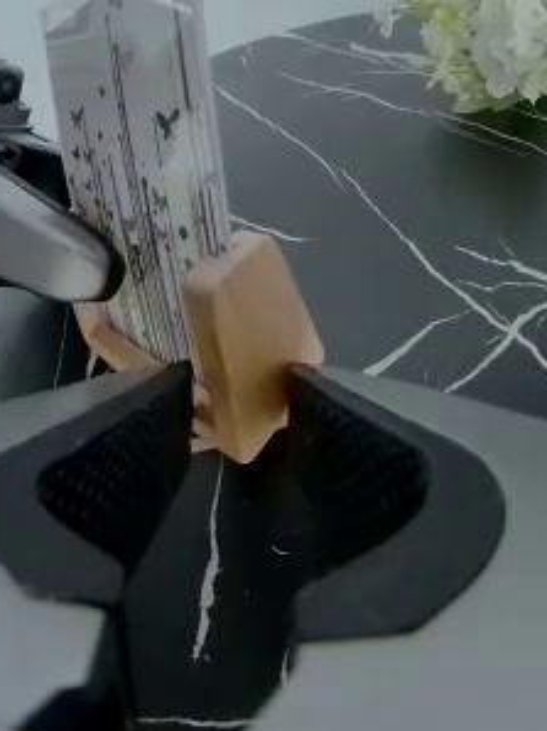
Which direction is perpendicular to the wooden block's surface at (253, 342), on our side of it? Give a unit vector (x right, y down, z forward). (0.63, 0.38, -0.67)
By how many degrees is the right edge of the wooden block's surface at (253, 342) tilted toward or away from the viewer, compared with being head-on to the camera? 39 degrees away
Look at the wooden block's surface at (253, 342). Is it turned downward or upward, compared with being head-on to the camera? down
